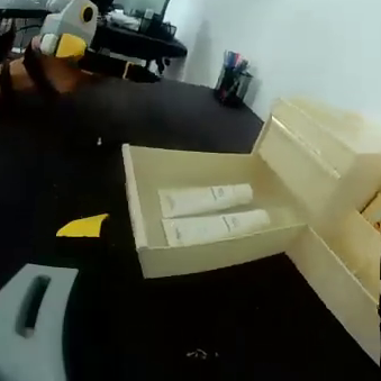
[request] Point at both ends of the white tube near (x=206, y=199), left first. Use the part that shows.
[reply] (x=160, y=204) and (x=252, y=193)
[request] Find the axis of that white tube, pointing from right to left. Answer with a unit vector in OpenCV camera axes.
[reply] (-0.98, 0.11, -0.17)
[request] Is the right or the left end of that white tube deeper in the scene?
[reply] right
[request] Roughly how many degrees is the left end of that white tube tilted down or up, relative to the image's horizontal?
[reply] down by 7°
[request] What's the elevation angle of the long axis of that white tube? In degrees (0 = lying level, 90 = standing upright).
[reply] 13°
